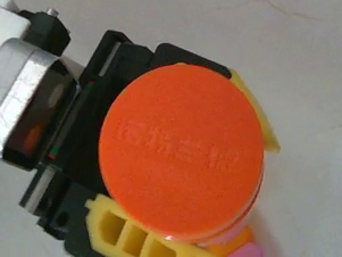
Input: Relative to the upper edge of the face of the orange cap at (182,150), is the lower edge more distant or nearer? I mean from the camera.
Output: Nearer
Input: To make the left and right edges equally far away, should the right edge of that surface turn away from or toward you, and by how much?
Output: Turn it 6 degrees away from me
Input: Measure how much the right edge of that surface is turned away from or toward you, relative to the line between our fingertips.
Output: 8 degrees toward me
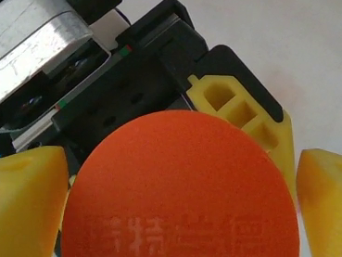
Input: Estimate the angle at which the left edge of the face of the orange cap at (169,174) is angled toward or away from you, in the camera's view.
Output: 4 degrees away from me
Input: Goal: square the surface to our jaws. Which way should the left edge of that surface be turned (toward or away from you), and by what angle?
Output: Turn it 3 degrees toward me
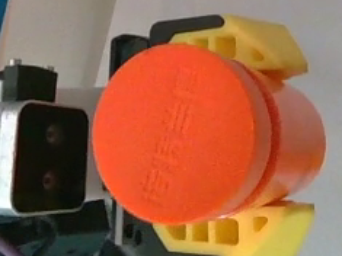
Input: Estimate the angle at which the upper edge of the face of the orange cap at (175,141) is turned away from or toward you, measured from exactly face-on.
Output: 6 degrees away from me
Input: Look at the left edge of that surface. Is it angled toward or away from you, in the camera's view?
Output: Away from me
